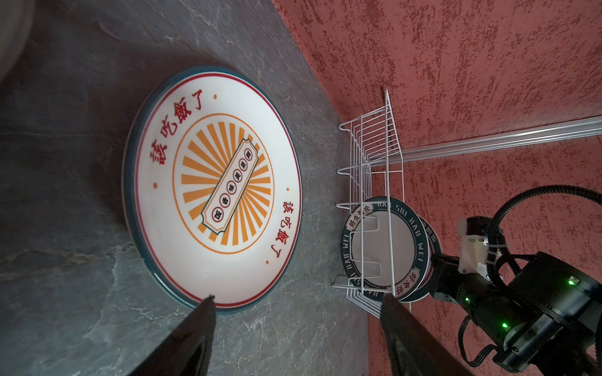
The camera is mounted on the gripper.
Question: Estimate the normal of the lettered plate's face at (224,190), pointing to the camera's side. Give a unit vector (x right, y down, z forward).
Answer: [0.88, -0.09, -0.47]

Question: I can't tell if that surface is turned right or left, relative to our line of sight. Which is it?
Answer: right

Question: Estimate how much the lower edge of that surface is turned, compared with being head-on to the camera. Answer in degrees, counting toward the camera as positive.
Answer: 6

